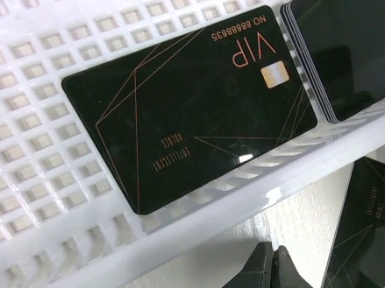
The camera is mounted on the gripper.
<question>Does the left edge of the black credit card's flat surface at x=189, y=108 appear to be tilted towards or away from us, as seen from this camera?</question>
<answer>Towards.</answer>
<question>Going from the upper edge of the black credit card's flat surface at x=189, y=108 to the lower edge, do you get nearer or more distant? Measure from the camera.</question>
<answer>Nearer.</answer>
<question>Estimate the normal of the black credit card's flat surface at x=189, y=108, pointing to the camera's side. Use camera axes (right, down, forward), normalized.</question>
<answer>[0.14, -0.11, -0.98]</answer>
